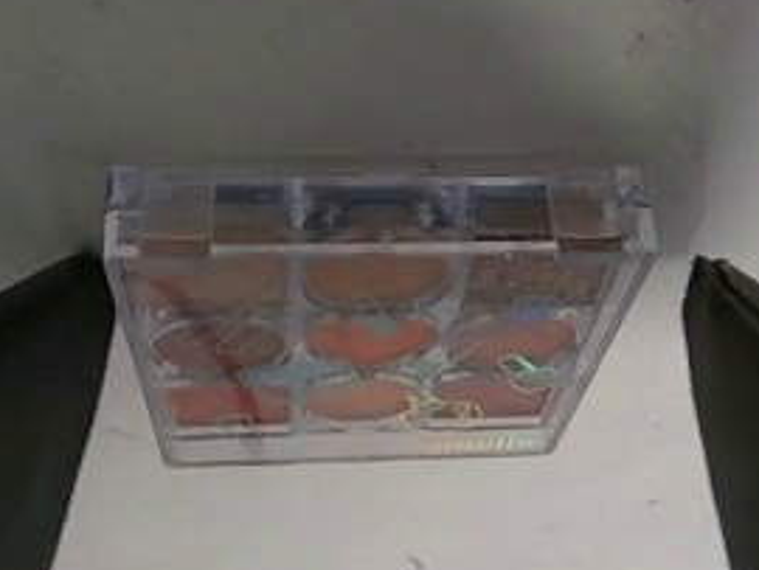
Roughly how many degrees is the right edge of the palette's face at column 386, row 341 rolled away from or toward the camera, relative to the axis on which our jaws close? away by 5°
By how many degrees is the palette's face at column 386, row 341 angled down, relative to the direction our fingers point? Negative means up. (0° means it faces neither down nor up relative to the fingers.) 3
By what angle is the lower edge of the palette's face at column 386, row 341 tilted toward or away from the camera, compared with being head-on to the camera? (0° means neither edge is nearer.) away by 63°
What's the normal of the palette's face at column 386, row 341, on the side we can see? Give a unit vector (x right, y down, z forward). [0.06, 0.87, -0.49]
